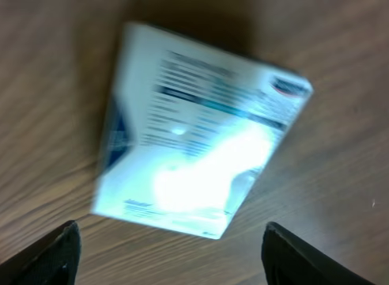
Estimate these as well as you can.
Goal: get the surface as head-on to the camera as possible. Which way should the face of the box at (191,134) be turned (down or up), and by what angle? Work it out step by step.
Normal (right, down, forward): [0.08, 0.50, -0.86]
Result: turn it up by 28°
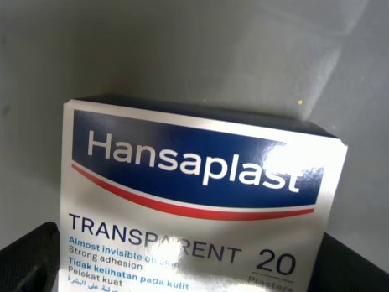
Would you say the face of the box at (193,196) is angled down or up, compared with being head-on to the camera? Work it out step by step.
Normal (right, down, forward): [-0.05, 0.22, -0.97]
Result: down
